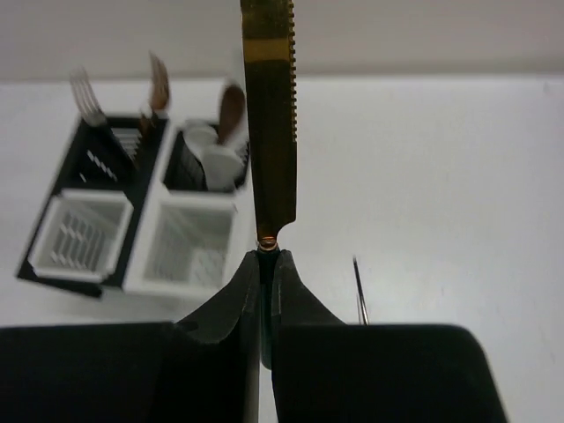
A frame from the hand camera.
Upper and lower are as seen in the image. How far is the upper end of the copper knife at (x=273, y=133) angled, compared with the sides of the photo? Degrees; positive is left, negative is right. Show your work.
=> Ends: upper (x=270, y=0); lower (x=276, y=249)
Result: 1
